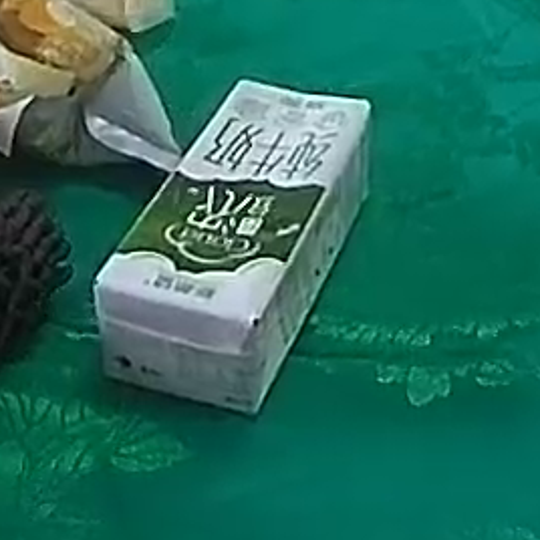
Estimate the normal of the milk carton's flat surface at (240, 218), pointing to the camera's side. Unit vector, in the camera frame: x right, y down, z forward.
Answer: [-0.04, -0.78, -0.62]
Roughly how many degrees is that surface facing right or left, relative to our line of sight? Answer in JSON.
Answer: {"direction": "left", "degrees": 5}
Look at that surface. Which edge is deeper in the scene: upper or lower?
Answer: Upper
